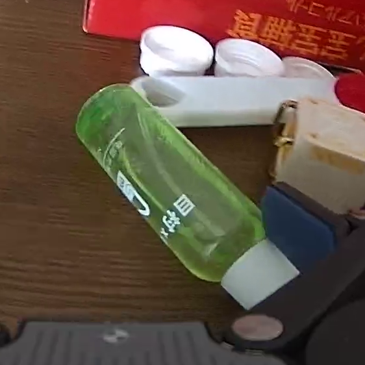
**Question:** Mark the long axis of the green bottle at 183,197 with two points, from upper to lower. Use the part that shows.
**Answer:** 95,93 and 271,298

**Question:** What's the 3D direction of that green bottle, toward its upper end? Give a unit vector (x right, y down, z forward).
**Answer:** x=-0.58, y=-0.67, z=0.46

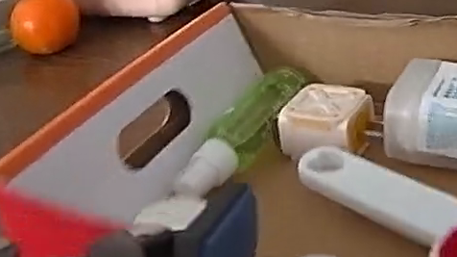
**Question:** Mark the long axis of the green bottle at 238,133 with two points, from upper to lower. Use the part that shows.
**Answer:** 293,66 and 183,201

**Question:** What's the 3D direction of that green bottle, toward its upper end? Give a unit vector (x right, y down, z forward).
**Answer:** x=0.47, y=-0.56, z=0.69

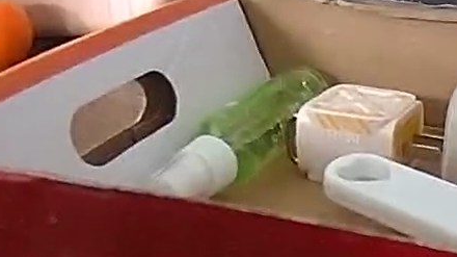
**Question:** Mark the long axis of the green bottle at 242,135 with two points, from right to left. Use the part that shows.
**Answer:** 320,71 and 164,202

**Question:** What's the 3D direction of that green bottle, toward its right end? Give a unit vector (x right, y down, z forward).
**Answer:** x=0.52, y=-0.42, z=0.74

